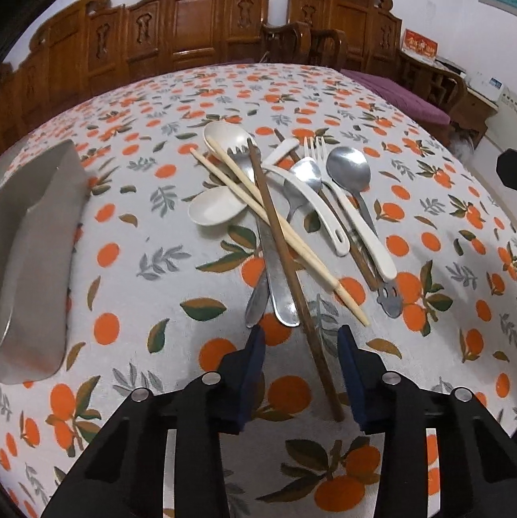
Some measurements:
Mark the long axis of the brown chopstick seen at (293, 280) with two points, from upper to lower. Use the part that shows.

(248, 139) and (341, 421)

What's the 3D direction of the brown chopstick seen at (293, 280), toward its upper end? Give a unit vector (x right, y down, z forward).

x=-0.24, y=-0.88, z=0.42

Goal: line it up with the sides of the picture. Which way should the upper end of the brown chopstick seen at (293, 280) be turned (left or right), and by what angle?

Turn it right by 18°

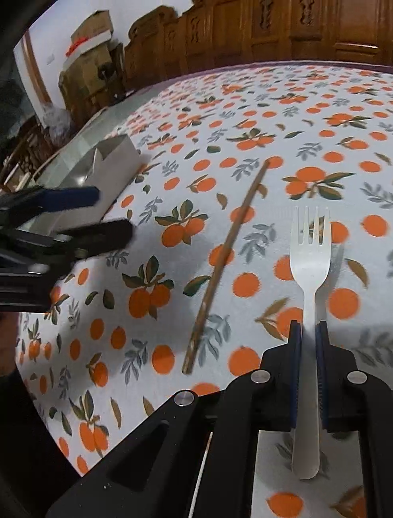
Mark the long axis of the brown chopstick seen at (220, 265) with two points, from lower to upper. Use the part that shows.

(185, 374) and (267, 159)

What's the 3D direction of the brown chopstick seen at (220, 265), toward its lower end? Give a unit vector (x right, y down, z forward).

x=-0.38, y=0.84, z=-0.38

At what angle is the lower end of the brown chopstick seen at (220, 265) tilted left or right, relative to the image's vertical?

Left by 21°

